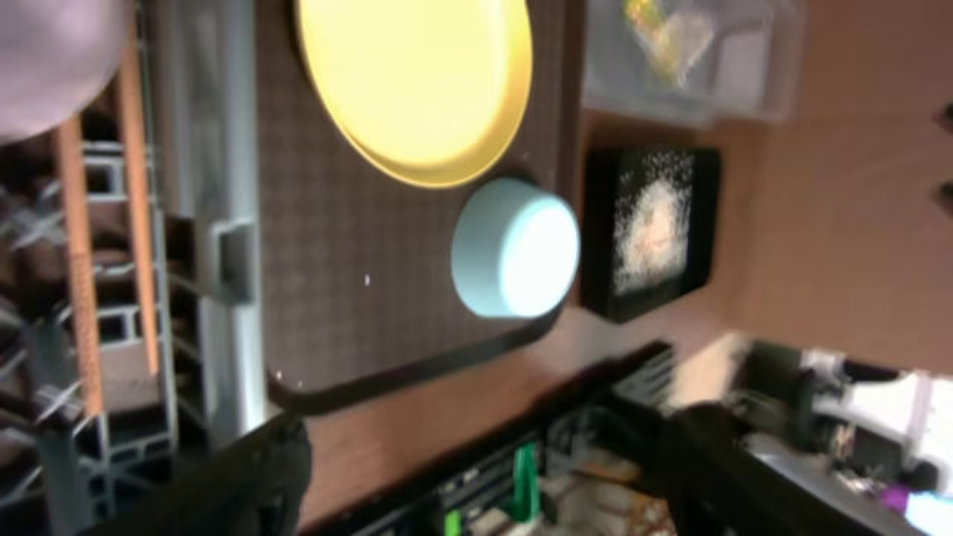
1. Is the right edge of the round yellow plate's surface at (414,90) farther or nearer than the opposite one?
Farther.
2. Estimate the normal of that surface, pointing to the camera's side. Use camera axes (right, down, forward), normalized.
x=0.69, y=0.17, z=-0.71
